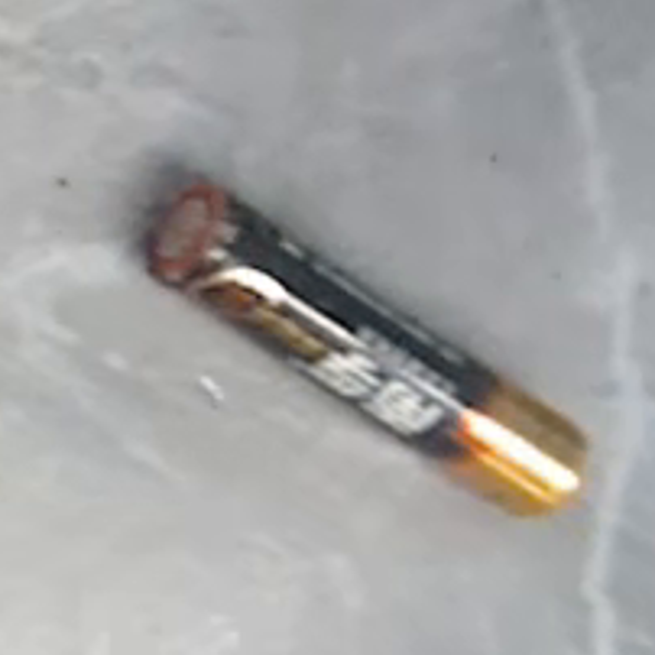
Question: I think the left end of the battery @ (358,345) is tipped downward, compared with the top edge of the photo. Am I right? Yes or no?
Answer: No.

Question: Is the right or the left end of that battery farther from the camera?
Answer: The right end.

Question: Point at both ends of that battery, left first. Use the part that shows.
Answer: (160,207) and (575,496)

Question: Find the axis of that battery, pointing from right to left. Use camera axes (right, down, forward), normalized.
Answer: (-0.72, -0.51, -0.47)

